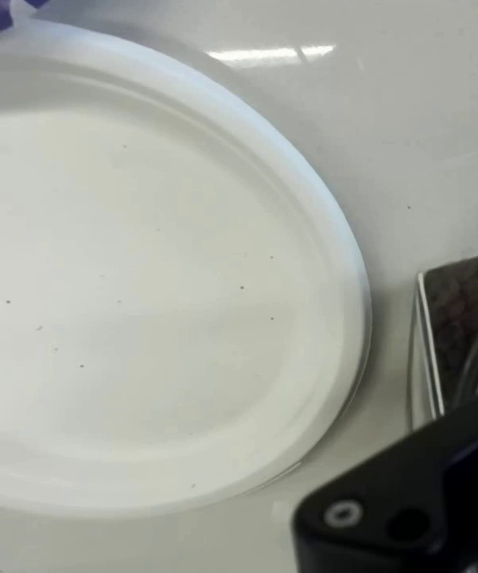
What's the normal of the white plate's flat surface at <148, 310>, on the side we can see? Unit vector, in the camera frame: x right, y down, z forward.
(-0.22, 0.41, -0.88)
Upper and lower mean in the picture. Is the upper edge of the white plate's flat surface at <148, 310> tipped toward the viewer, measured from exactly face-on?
Yes
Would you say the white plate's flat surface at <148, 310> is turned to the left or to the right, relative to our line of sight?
Left
